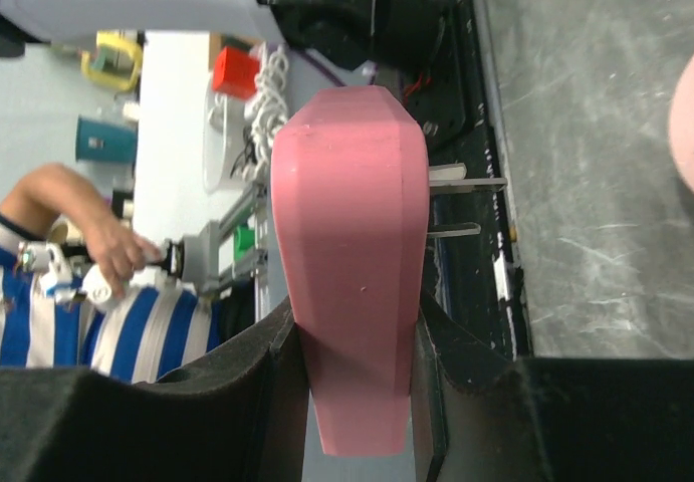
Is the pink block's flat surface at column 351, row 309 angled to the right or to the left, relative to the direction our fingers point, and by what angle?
2 degrees to the right
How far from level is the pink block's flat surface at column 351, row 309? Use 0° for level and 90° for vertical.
72 degrees
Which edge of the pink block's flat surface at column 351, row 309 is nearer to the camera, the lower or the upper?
The upper edge
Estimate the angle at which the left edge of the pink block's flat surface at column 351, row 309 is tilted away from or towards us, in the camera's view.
2 degrees away from us
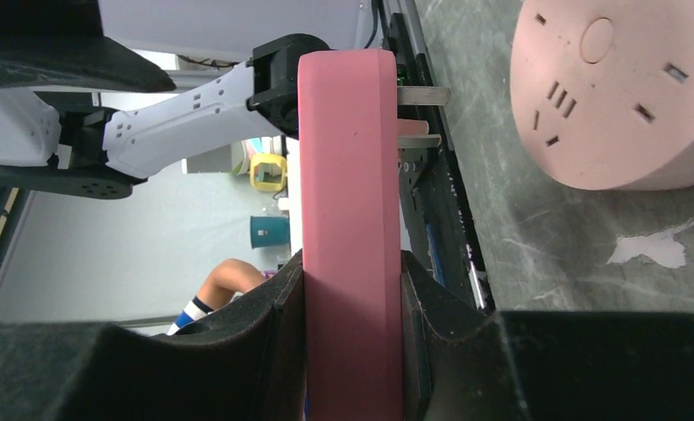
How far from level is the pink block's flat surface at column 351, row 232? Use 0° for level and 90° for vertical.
80 degrees
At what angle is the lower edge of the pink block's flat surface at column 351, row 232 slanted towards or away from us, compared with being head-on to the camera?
3 degrees away from us
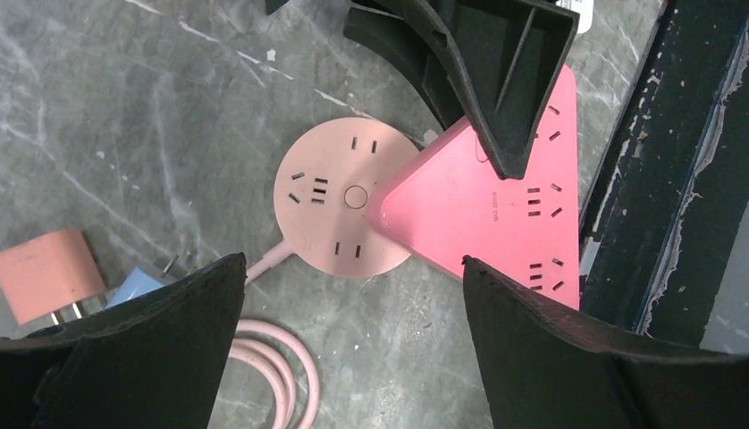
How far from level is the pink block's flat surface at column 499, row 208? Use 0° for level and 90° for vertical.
9 degrees
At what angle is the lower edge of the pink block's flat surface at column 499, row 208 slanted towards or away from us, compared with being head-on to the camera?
5 degrees away from us
